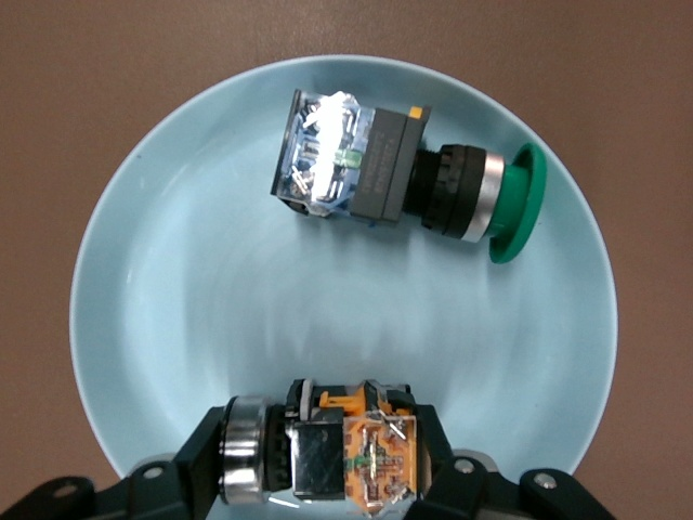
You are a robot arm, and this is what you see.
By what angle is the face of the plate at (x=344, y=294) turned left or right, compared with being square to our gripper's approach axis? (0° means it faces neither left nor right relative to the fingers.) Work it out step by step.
Normal (right, down, forward): (-0.05, 0.10, -0.99)
Fingers: (0.01, -0.08, 1.00)
Result: 2° left
